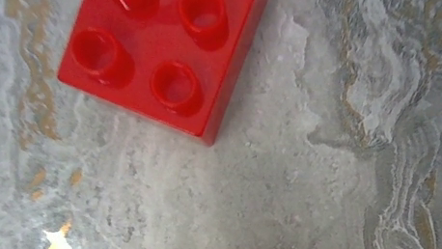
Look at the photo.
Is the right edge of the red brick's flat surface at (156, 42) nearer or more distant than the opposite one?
Nearer.

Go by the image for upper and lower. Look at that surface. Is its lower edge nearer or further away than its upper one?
Nearer.

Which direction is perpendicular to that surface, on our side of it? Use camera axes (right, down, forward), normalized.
x=-0.07, y=-0.11, z=-0.99

